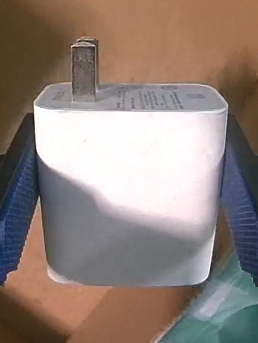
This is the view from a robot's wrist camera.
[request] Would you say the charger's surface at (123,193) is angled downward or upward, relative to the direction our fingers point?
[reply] upward
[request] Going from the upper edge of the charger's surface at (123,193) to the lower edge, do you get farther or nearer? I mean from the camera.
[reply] farther
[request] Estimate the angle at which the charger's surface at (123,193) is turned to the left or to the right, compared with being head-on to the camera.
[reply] 1 degree to the left
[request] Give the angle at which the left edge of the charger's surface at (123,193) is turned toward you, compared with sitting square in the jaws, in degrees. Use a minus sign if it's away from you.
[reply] 0
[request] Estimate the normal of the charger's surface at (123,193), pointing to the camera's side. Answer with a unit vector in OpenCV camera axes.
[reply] x=0.00, y=0.39, z=-0.92
